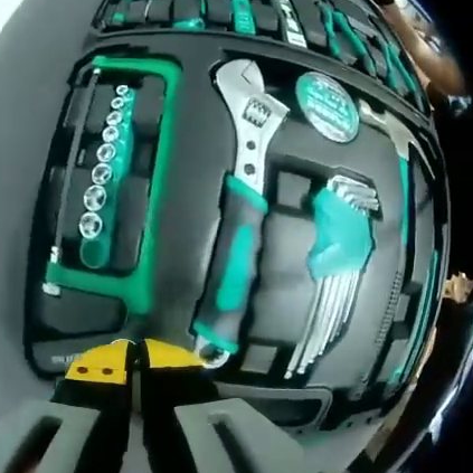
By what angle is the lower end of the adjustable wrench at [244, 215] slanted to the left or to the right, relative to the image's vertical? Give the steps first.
Ends: lower [202, 365]; upper [253, 60]
Result: 10° left

